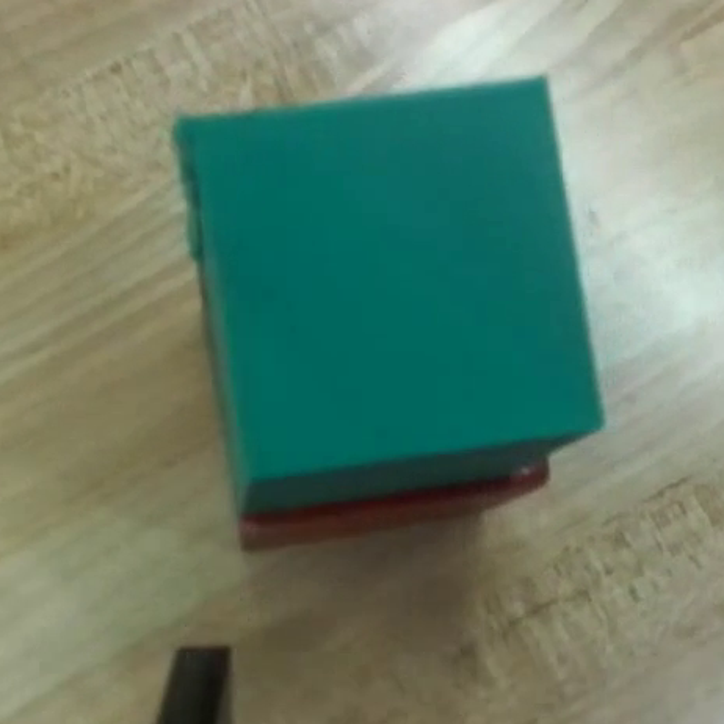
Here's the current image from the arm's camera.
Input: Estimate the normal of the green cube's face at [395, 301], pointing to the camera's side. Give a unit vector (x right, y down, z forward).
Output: (0.07, -0.13, -0.99)
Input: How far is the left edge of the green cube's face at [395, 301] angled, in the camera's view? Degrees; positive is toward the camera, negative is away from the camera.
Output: 6
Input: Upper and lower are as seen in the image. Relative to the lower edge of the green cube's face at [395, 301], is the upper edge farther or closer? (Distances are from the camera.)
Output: farther
